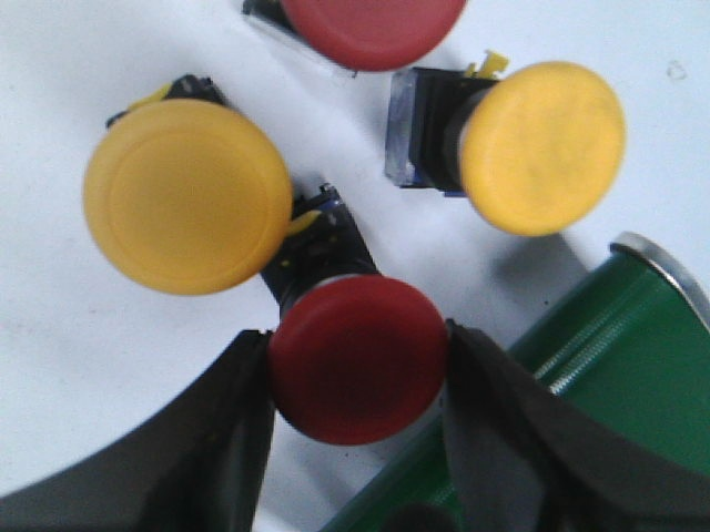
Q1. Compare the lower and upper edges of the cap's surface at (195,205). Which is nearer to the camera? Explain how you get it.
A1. Normal (right, down, forward): (0.21, 0.33, -0.92)
Result: upper

